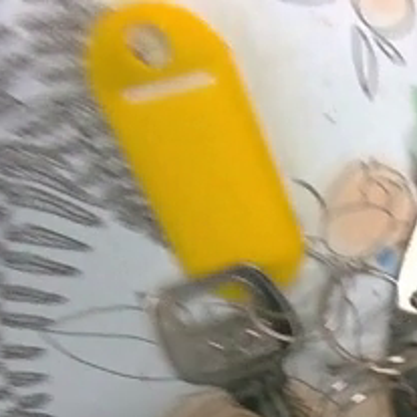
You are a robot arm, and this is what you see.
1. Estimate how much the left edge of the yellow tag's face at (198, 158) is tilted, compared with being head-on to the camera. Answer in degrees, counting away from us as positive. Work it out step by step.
Normal (right, down, forward): (-0.02, 0.19, -0.98)
Result: 2
